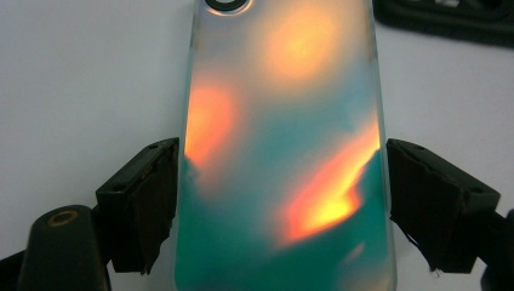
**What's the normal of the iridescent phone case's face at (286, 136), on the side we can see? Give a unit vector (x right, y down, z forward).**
x=-0.02, y=-0.24, z=-0.97

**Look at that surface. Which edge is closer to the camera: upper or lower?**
Lower.

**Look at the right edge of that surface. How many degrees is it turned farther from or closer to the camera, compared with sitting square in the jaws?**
Closer by 1 degree.

